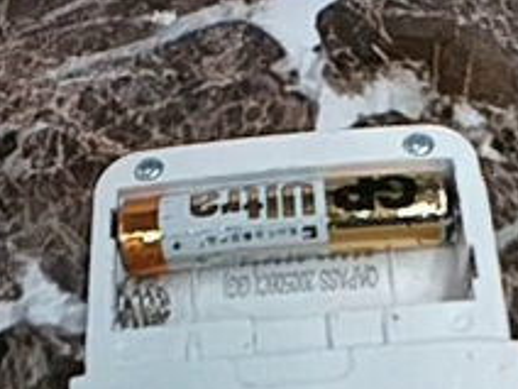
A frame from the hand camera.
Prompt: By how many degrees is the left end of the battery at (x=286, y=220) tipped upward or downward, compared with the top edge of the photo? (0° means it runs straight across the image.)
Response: down by 6°

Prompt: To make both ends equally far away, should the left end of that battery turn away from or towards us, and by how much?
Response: turn it towards us by 2°

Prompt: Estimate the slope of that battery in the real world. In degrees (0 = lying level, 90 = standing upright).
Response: 1°

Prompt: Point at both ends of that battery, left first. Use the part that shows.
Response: (x=118, y=242) and (x=456, y=207)

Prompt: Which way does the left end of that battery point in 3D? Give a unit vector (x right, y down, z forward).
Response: [-0.99, 0.11, 0.07]

